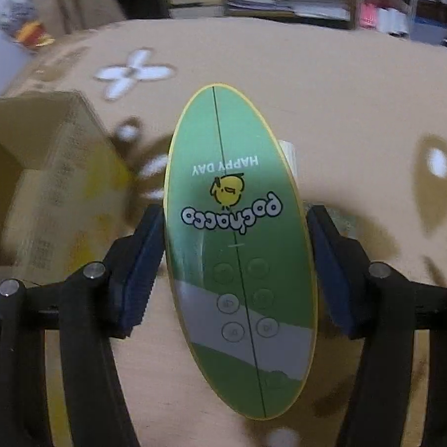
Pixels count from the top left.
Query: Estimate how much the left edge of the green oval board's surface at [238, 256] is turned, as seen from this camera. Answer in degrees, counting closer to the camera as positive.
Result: -3
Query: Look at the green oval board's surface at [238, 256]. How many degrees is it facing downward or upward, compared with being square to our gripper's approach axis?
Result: 38 deg up
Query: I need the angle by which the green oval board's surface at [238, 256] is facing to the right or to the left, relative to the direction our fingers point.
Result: 5 deg left
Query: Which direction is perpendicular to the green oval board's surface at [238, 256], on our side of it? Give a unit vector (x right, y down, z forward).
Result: [-0.10, -0.10, -0.99]
